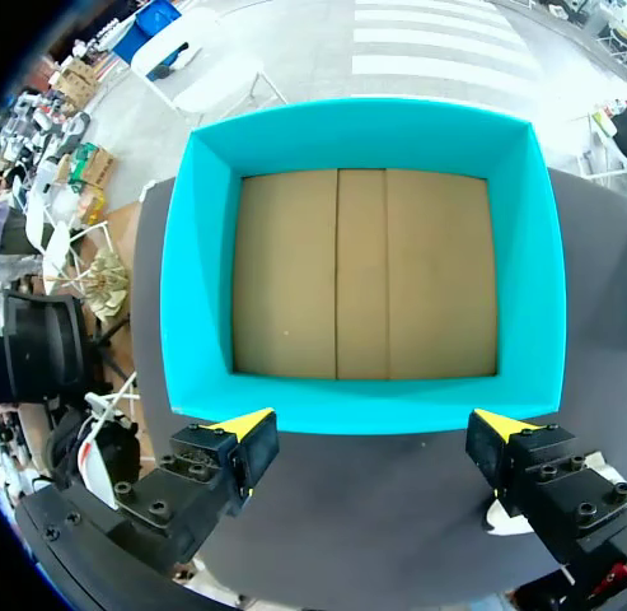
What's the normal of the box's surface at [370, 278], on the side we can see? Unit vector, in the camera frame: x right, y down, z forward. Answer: x=-0.21, y=-0.02, z=-0.98
